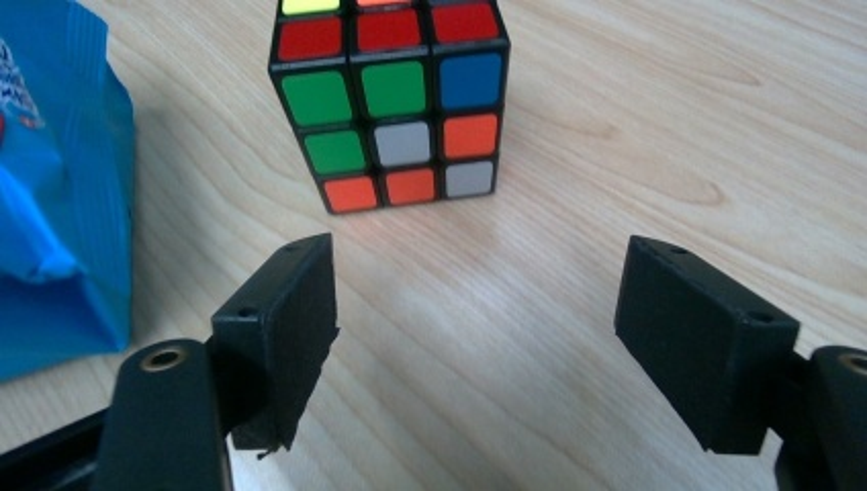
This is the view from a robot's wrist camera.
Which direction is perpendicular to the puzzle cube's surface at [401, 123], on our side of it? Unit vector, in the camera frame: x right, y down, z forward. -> (0.12, 0.83, -0.54)
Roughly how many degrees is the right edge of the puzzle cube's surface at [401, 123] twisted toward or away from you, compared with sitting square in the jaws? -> away by 7 deg
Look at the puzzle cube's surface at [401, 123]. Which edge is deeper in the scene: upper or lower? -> lower
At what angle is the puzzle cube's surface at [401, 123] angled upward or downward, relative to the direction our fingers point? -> down by 40 deg
